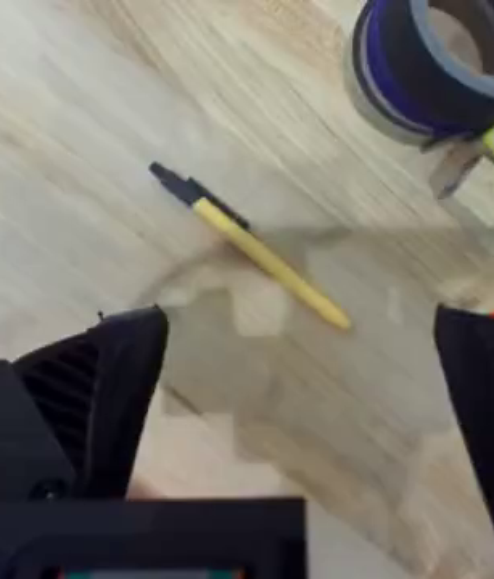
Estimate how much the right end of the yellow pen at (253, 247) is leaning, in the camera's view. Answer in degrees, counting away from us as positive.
0

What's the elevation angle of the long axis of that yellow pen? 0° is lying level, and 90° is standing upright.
1 deg

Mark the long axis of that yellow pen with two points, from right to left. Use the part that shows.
(348, 329) and (154, 161)

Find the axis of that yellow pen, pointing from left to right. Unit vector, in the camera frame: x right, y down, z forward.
x=0.76, y=0.65, z=0.03

